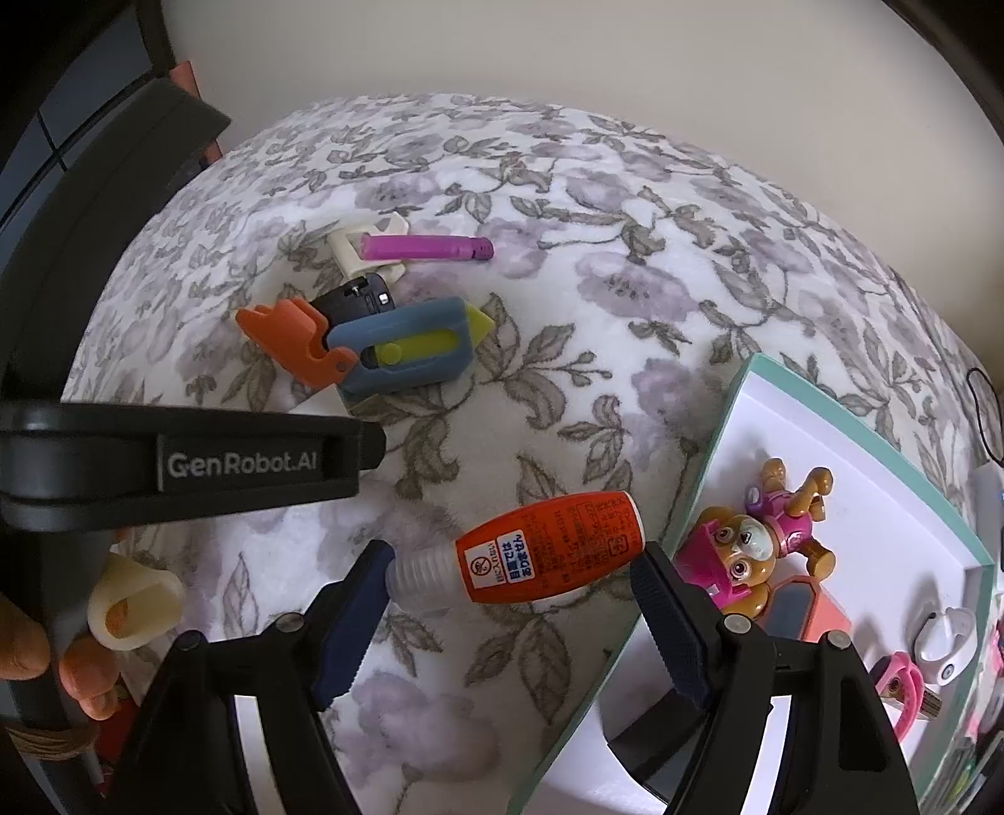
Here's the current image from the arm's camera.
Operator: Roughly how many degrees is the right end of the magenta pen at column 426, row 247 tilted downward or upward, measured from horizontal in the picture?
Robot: 0°.
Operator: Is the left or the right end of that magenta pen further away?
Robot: Right.
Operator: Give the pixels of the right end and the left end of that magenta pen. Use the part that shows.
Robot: column 493, row 249 and column 358, row 249
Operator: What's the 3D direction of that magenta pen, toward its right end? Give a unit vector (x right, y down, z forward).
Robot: x=0.91, y=-0.10, z=0.40
